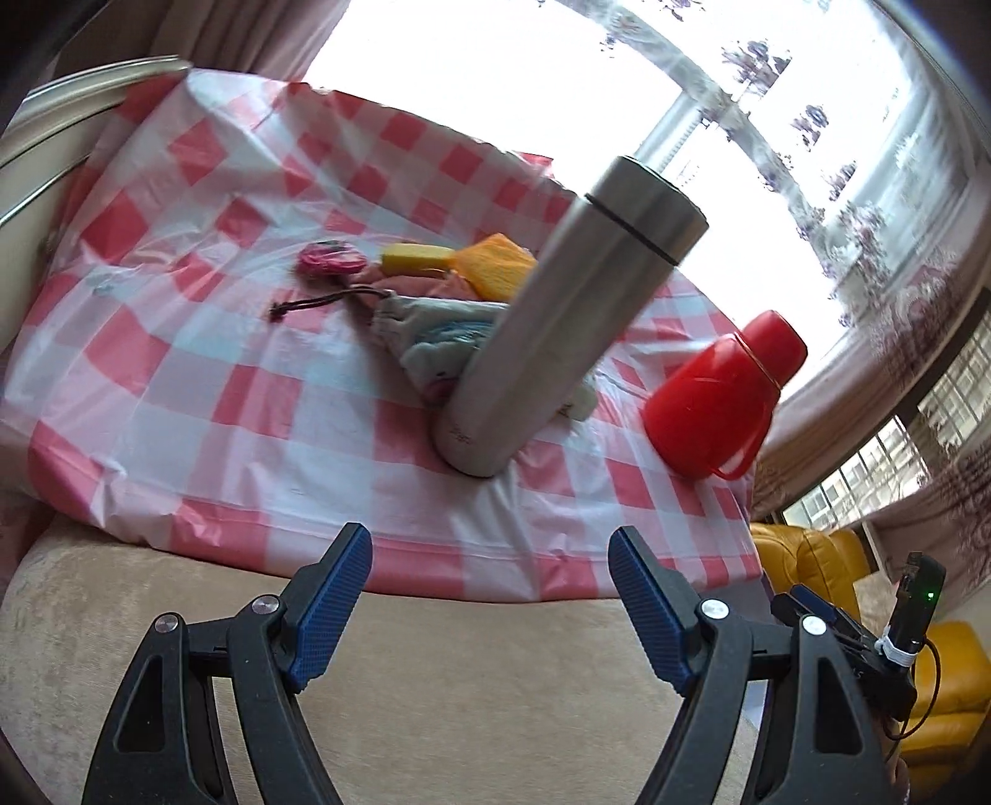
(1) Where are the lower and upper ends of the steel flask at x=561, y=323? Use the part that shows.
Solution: x=455, y=470 and x=664, y=179
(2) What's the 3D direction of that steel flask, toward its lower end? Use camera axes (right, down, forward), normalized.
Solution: (-0.47, 0.67, 0.58)
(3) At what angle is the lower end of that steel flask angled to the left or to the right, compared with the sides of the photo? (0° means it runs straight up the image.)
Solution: 36° left
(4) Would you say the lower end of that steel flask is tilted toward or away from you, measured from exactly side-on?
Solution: away
